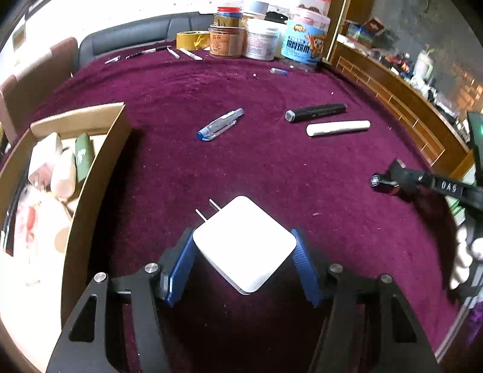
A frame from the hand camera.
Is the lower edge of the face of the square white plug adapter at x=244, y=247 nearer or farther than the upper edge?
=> Nearer
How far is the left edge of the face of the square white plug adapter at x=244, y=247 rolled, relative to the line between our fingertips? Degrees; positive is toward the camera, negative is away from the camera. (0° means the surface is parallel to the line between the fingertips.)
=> 2
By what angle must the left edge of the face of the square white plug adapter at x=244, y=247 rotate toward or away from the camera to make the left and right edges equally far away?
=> Turn it away from the camera by 3°
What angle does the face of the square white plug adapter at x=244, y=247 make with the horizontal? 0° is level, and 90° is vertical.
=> 5°
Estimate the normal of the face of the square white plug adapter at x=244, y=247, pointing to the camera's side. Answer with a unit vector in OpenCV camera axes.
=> (0.04, -0.57, -0.82)
